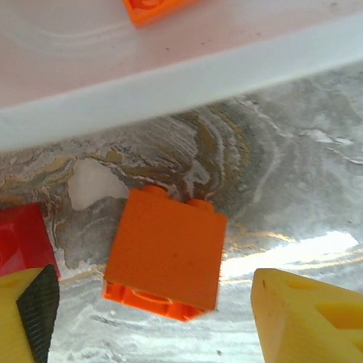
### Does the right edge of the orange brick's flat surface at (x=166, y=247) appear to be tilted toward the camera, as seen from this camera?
No.

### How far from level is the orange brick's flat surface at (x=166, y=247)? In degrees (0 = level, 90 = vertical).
34°.

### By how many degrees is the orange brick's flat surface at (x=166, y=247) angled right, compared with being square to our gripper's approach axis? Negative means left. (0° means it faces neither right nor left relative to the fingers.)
12

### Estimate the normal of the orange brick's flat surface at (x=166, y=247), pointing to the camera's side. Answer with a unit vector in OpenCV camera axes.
x=0.24, y=-0.27, z=-0.93

